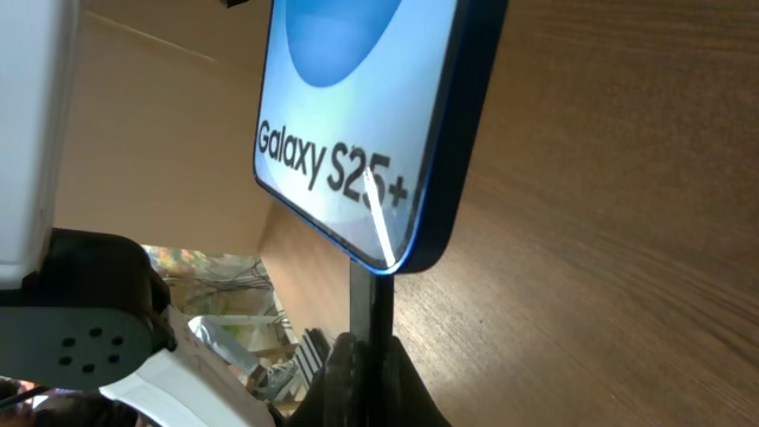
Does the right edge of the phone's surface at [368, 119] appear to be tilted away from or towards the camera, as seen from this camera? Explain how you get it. Normal (right, down, forward): (-0.80, -0.04, -0.60)
Result: towards
